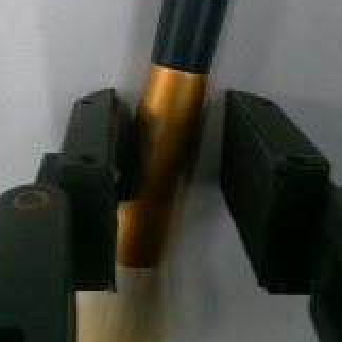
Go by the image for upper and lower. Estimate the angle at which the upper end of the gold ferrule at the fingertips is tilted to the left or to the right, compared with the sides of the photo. 12° right
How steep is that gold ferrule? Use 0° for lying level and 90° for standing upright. 6°
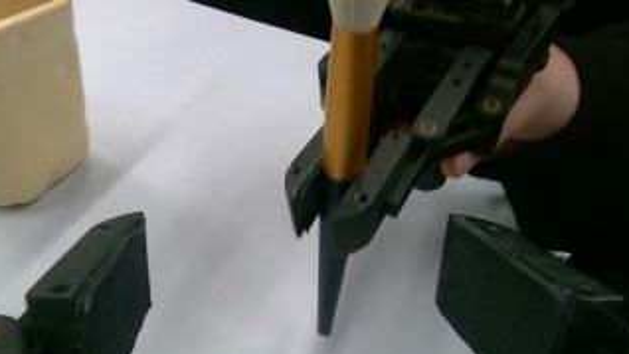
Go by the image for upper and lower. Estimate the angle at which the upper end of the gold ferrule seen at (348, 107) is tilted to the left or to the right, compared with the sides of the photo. 5° right
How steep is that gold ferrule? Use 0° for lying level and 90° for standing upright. 77°
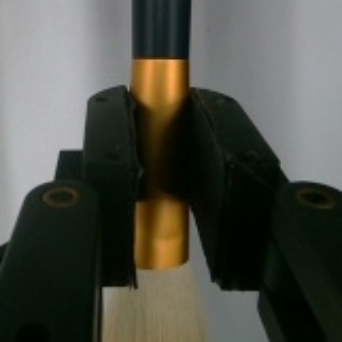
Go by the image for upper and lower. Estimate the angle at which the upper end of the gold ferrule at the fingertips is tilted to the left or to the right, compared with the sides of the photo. 1° left
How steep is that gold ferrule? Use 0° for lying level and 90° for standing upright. 1°
